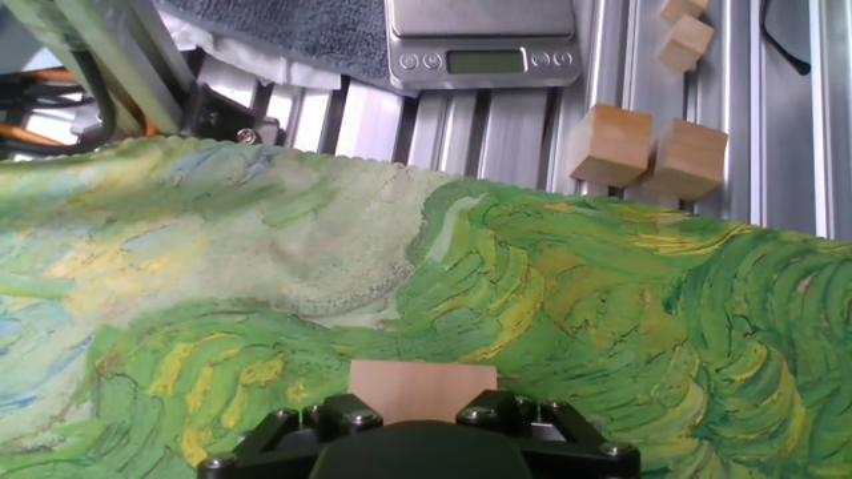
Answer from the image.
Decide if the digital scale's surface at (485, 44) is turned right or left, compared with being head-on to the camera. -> Right
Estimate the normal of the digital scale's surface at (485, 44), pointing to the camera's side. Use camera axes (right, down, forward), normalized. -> (0.09, 0.00, -1.00)
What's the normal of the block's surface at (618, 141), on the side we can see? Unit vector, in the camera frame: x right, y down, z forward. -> (0.08, -0.21, -0.97)
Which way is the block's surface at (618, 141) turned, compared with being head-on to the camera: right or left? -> Right
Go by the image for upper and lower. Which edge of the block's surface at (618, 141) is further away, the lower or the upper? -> The upper edge
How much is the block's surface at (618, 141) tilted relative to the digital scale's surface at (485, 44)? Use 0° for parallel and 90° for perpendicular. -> 12°
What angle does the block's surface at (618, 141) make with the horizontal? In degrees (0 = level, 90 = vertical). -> 4°
